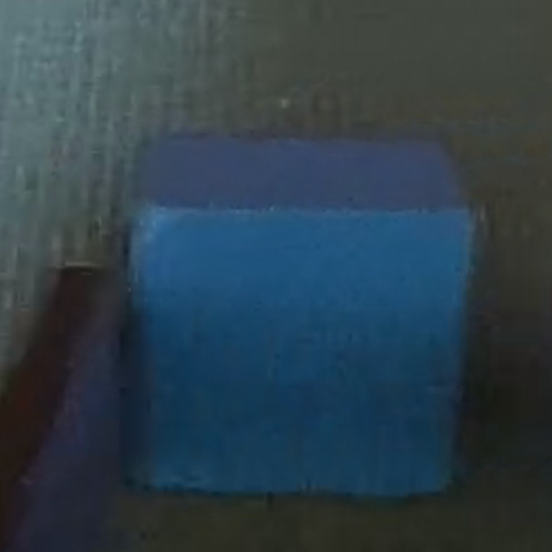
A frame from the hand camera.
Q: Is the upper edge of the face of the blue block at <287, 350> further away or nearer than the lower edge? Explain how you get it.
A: Normal (right, down, forward): x=-0.03, y=0.41, z=-0.91
Result: nearer
